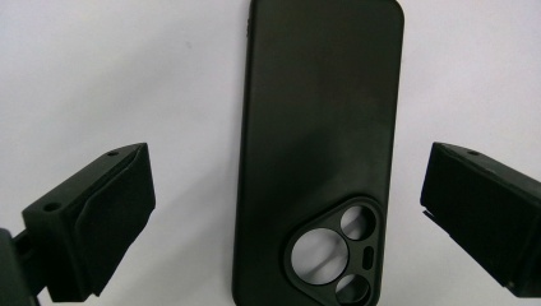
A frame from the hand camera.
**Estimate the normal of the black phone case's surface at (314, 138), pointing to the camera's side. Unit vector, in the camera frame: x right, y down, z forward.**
(0.11, 0.06, -0.99)

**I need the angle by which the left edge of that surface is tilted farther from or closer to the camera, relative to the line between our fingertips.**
6° closer.

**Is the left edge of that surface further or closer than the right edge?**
Closer.

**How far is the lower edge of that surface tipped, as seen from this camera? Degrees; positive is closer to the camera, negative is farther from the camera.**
-1

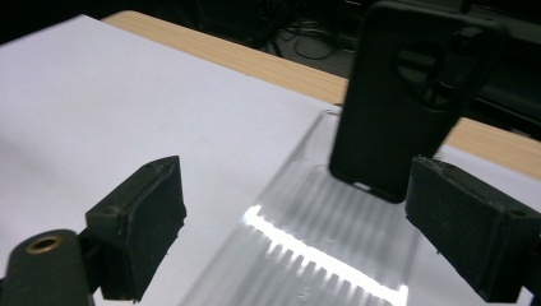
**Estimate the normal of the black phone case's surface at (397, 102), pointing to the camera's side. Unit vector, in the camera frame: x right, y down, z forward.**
(-0.47, 0.63, -0.61)

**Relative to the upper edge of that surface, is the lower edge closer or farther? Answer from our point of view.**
Farther.

